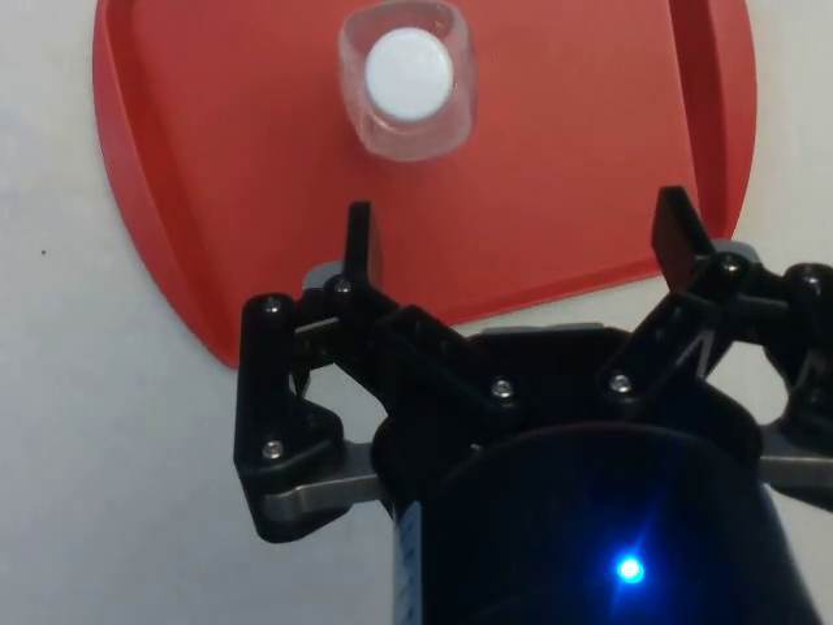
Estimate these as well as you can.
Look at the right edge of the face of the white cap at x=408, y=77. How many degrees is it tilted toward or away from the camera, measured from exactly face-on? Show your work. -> Normal (right, down, forward): [0.01, 0.38, -0.93]
Result: 0 deg
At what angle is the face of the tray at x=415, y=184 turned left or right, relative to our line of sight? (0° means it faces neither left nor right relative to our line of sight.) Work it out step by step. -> Normal (right, down, forward): [0.01, 0.25, -0.97]
Result: 0 deg
